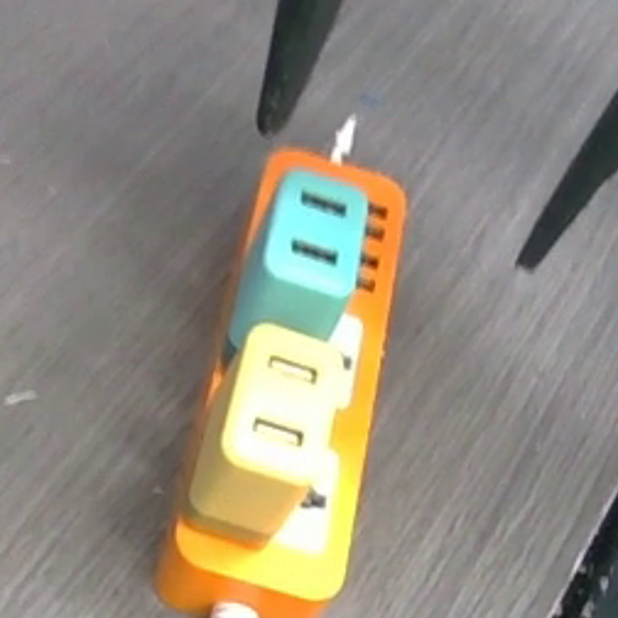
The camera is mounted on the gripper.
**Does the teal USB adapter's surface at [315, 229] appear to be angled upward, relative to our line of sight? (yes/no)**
yes

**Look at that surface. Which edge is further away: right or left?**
the right edge

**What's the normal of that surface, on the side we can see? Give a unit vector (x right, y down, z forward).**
(0.33, -0.61, -0.73)

